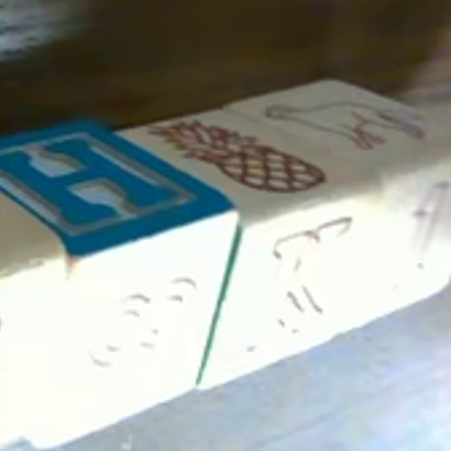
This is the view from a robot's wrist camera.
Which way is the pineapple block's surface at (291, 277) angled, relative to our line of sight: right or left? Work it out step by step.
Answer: Normal (right, down, forward): (0.74, 0.45, -0.50)
Result: right
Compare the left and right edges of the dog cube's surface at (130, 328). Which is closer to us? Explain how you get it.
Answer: Normal (right, down, forward): (0.74, 0.45, -0.50)
Result: left
